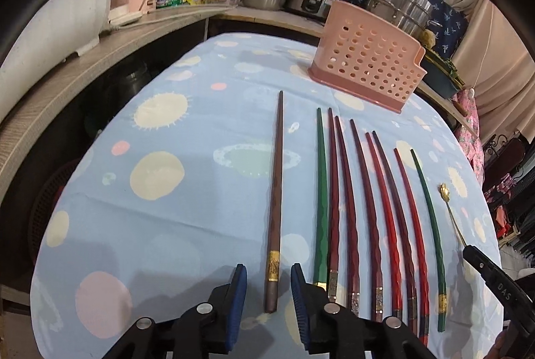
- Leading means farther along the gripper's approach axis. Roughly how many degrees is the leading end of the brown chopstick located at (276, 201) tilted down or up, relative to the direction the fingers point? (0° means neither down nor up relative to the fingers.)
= 48° up
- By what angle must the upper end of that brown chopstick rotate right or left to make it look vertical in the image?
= turn it 3° left
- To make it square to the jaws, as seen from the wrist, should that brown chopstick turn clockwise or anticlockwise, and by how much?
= turn it 5° anticlockwise
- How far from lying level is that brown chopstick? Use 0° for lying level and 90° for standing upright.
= 0°
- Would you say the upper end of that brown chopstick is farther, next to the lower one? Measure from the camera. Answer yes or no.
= yes
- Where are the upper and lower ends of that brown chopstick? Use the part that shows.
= (281, 90) and (269, 313)
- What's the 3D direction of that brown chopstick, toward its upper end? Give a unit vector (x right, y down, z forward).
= x=0.06, y=-0.80, z=0.59
